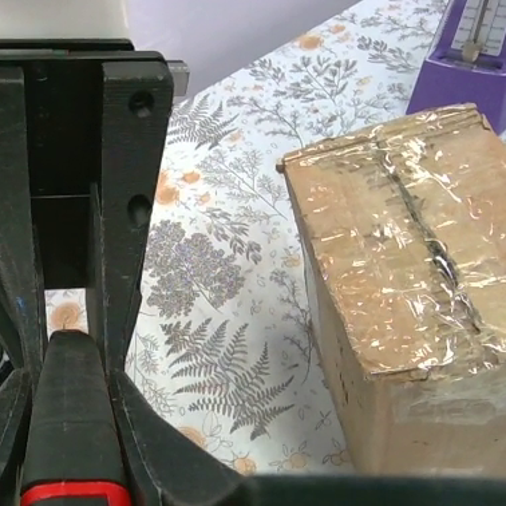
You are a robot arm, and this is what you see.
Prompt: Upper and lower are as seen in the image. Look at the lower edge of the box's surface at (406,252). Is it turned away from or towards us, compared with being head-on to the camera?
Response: Towards us.

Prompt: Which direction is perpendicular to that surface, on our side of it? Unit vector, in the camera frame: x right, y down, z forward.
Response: x=-0.16, y=-0.62, z=-0.77

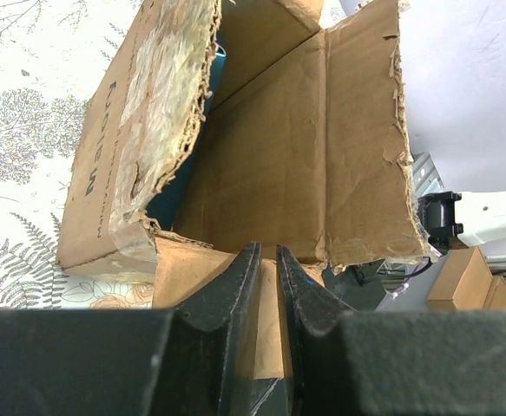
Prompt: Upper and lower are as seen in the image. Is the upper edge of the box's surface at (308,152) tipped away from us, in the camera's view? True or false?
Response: True.

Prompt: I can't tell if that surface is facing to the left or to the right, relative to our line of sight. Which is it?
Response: To the left.

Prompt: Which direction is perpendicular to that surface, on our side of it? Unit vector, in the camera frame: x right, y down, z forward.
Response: x=-0.76, y=-0.21, z=-0.61

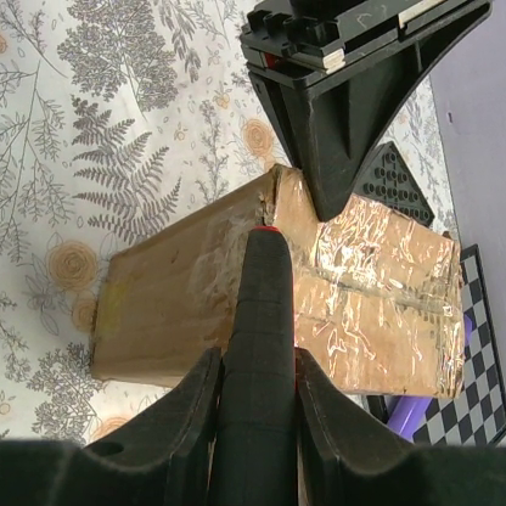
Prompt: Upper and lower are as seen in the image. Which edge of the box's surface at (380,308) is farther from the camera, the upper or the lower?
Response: The upper edge.

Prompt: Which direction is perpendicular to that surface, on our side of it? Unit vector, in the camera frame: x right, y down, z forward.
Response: x=0.56, y=-0.21, z=-0.80

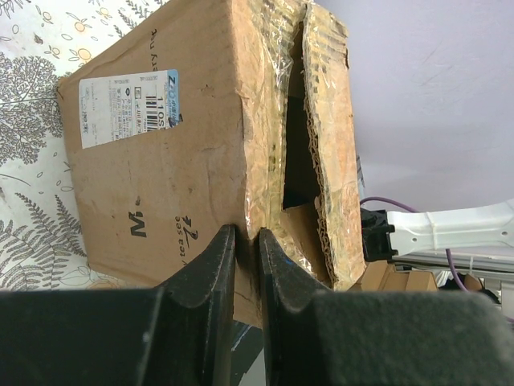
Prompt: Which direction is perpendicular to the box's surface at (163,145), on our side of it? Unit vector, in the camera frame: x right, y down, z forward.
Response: x=-0.65, y=0.13, z=-0.75

